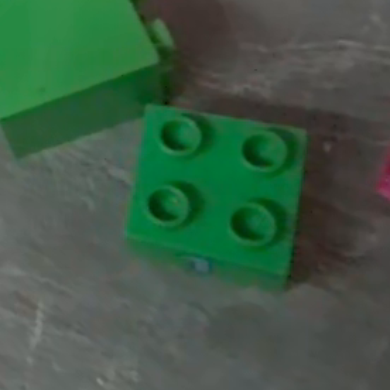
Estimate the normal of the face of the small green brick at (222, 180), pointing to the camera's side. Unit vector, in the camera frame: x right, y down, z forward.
(0.03, -0.25, -0.97)

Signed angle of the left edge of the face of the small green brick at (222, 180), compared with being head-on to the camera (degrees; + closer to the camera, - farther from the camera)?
3

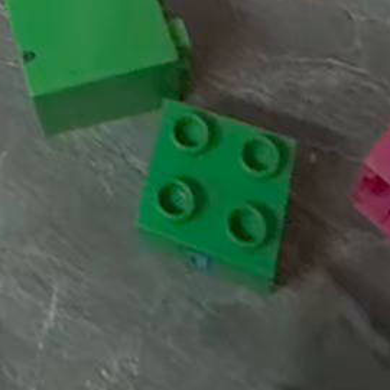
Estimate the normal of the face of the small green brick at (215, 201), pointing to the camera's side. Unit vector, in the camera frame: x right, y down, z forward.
(0.05, -0.22, -0.97)

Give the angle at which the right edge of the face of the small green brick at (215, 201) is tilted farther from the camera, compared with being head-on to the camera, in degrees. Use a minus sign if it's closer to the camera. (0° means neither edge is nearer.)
4

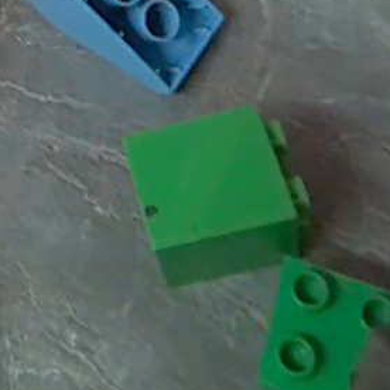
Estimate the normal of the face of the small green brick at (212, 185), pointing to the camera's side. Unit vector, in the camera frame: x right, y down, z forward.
(-0.08, -0.35, -0.93)

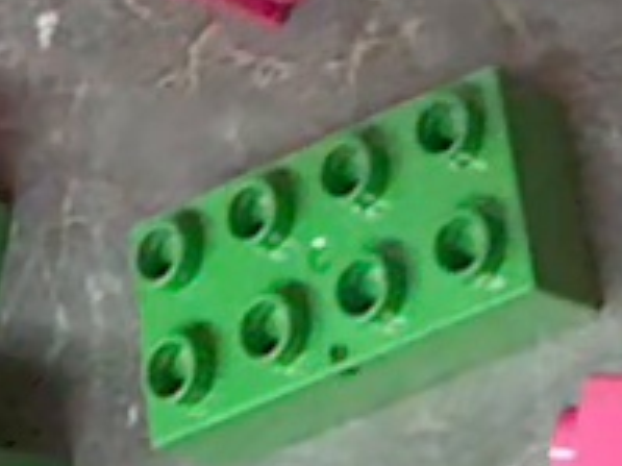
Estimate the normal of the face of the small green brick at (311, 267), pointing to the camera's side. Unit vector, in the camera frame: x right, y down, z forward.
(-0.58, -0.22, -0.79)

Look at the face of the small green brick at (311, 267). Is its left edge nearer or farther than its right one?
Farther

